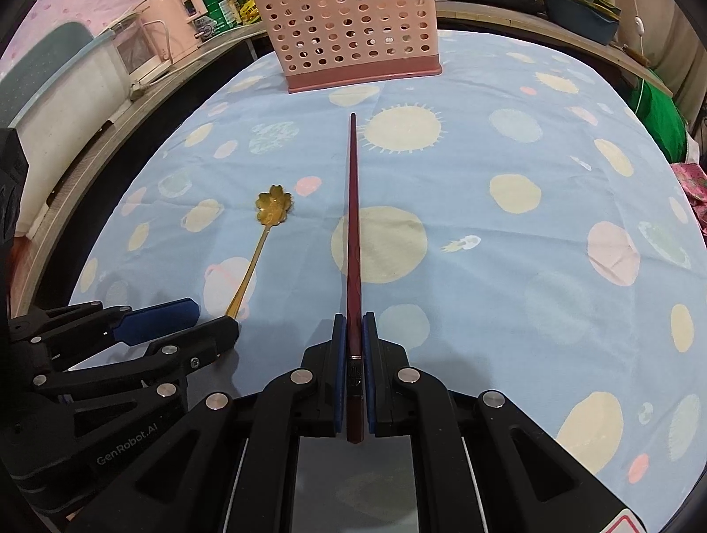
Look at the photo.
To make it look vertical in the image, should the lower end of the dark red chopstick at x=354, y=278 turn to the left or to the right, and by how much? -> 0°
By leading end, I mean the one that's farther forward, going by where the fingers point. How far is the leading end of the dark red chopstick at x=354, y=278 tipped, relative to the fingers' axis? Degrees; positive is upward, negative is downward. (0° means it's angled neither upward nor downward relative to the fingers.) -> 39
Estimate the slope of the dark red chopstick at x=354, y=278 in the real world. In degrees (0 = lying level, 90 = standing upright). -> 5°
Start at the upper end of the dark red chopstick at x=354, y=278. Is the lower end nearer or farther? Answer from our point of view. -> nearer
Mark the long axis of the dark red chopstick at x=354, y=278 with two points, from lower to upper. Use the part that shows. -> x=355, y=443 and x=353, y=113
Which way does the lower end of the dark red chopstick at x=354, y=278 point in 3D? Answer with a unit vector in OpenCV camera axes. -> (0.00, 0.83, -0.55)
